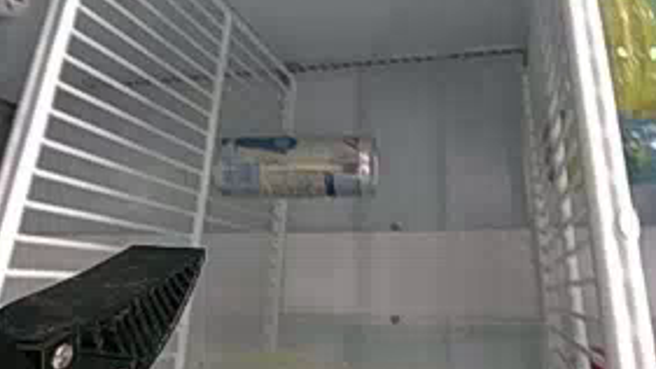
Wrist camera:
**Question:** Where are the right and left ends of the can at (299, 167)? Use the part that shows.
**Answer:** (377, 167) and (218, 166)

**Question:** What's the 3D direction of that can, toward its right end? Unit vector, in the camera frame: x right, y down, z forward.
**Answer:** x=0.98, y=0.02, z=-0.18

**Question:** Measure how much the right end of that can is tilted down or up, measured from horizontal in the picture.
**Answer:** down by 1°

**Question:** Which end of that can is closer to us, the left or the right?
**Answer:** right

